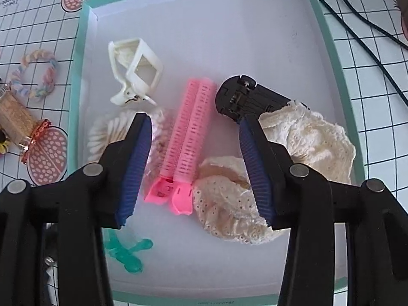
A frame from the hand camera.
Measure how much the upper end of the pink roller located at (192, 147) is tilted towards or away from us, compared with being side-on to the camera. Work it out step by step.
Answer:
Ends: upper (208, 79); lower (175, 214)
Axis, lower to upper (right, down, forward): (0.22, -0.97, 0.05)
Result: 3° away
